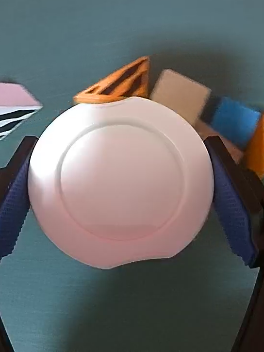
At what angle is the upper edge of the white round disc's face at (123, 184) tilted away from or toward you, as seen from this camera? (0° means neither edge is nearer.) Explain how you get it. Normal (right, down, forward): (0.10, -0.14, -0.99)
Result: away by 6°
